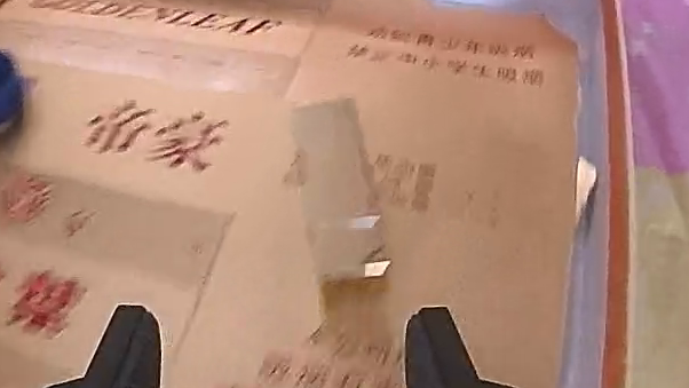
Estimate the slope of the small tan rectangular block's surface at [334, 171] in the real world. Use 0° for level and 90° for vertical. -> 6°
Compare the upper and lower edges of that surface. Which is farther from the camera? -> upper
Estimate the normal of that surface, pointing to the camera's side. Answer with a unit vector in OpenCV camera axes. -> (-0.01, -0.57, -0.82)
